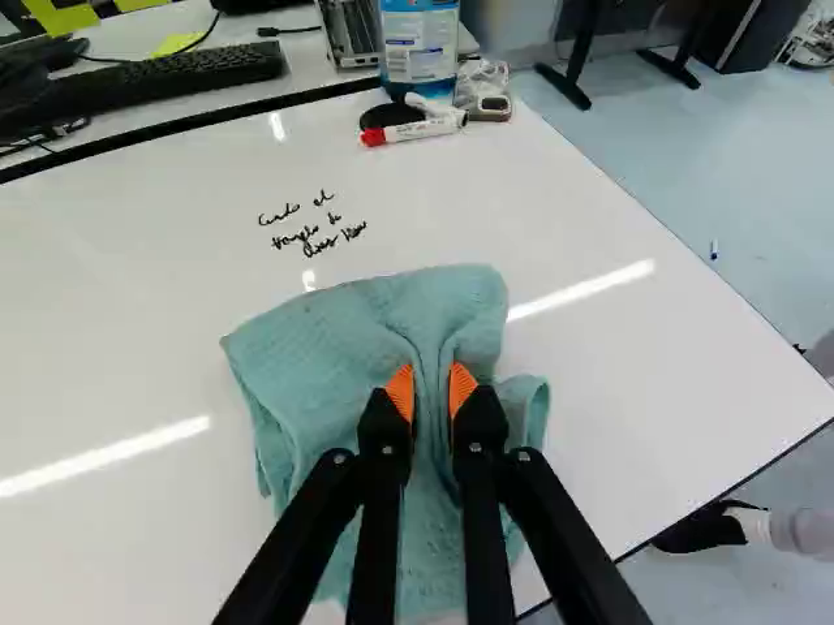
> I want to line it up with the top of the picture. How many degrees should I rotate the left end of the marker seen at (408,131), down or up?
turn it 10 degrees up
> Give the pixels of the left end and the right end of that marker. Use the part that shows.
(360,140) and (457,123)
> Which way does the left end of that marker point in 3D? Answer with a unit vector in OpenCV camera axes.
(-0.97, 0.22, -0.06)
